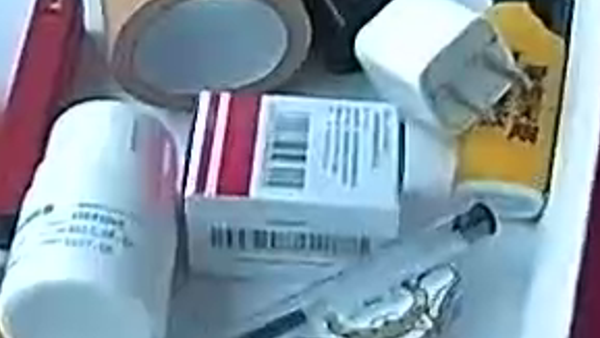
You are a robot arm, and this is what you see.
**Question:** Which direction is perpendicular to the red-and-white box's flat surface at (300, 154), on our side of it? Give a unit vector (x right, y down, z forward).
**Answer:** x=0.03, y=-0.61, z=-0.79

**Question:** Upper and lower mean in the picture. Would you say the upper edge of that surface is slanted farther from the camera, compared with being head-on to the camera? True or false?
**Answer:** true

